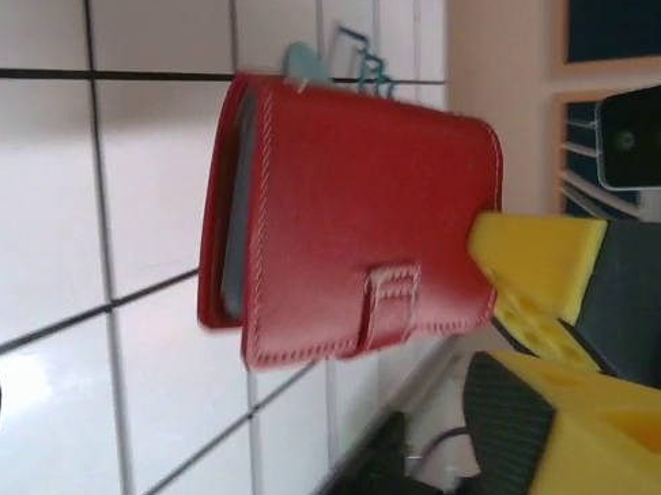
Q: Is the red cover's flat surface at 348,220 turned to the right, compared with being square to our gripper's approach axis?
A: Yep
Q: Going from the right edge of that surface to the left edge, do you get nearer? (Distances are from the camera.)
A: Yep
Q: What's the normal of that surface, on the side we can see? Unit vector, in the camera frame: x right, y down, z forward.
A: x=0.66, y=0.14, z=-0.74
